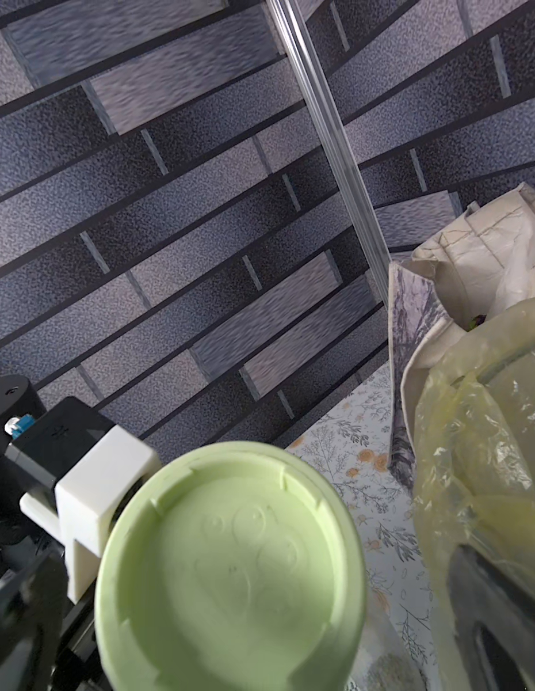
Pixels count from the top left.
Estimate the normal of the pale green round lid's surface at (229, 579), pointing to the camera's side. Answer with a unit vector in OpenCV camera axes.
x=-0.04, y=-0.55, z=-0.83

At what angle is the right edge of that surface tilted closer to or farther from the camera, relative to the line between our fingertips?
4° closer.

